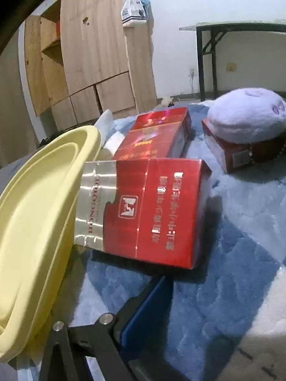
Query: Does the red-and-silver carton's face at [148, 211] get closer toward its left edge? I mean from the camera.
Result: No.
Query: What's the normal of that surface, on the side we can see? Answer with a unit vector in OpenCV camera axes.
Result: (-0.52, -0.21, -0.83)
